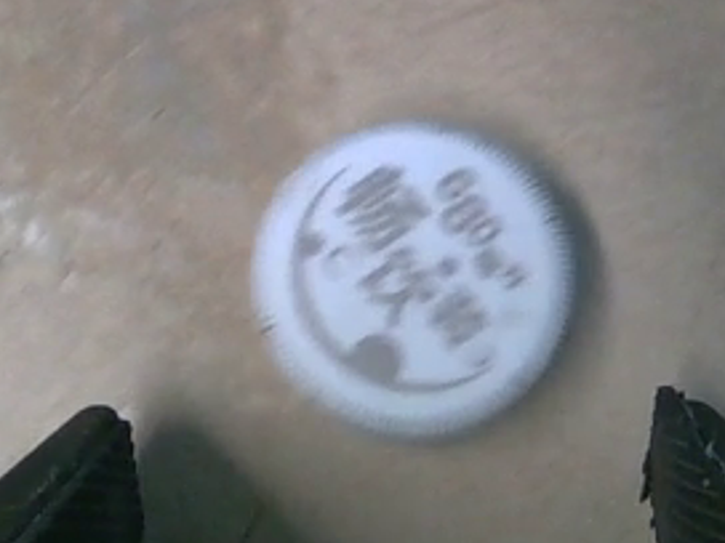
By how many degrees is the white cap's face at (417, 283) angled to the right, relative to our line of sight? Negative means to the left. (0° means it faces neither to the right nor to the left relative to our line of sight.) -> 2
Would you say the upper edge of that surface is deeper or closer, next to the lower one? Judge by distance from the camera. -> Deeper.
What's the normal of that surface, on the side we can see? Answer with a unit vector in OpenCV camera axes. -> (-0.01, -0.15, -0.99)
